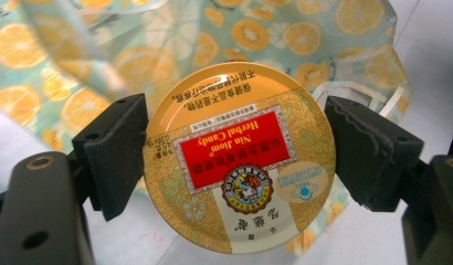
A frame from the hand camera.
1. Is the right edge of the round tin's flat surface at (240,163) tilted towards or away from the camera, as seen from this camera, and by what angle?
away from the camera by 4°
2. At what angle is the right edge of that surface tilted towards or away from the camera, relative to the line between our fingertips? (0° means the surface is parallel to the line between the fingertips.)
towards the camera by 1°
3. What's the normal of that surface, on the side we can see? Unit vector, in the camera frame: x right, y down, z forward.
x=0.01, y=0.04, z=-1.00
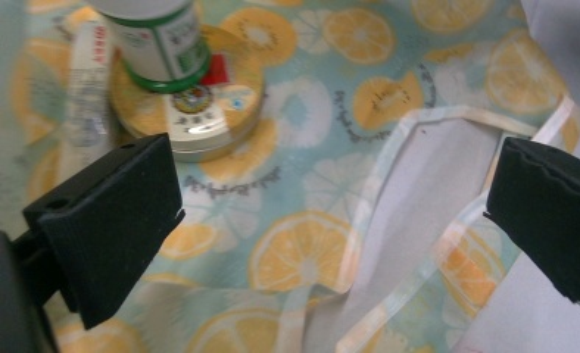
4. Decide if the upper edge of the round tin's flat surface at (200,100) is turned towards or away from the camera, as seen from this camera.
away from the camera
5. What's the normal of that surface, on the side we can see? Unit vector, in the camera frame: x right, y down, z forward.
x=0.06, y=-0.39, z=-0.92
